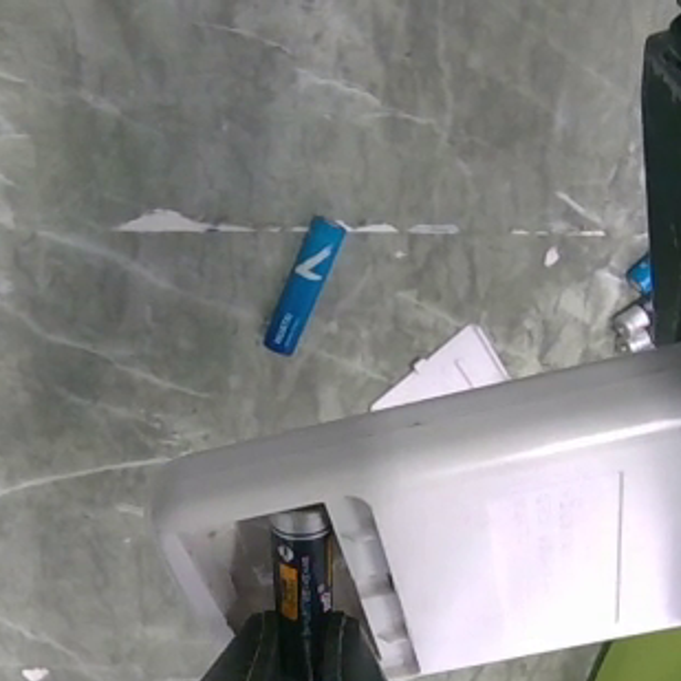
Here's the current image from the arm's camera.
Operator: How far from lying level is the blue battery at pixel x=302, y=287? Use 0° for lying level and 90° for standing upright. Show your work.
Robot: Ends: upper x=331, y=221; lower x=274, y=351
Axis, lower to upper (right, down, forward): [0.42, -0.87, -0.27]
Up: [0.40, 0.45, -0.80]
Result: 0 degrees
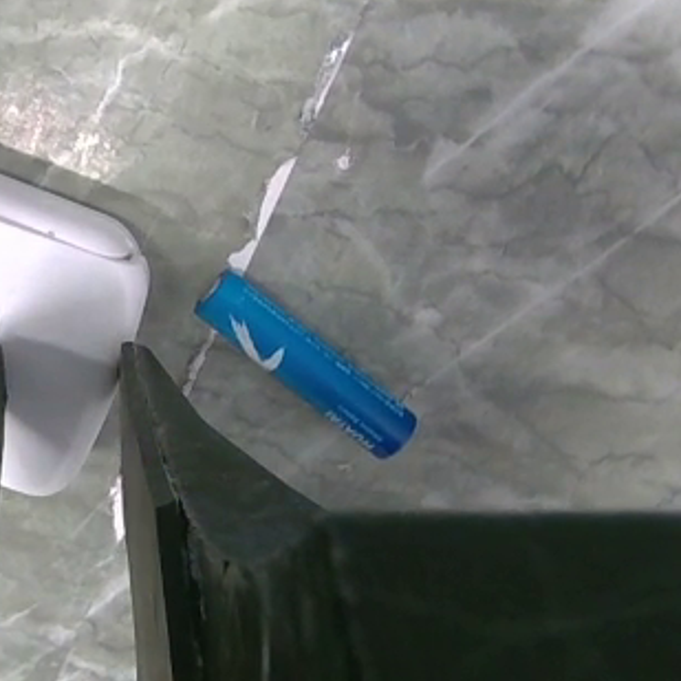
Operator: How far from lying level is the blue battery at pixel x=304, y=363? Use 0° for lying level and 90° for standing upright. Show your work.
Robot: Ends: left x=208, y=291; right x=407, y=441
Axis, right to left (right, down, forward): [-0.75, -0.59, -0.30]
Up: [0.03, 0.40, -0.92]
Result: 1 degree
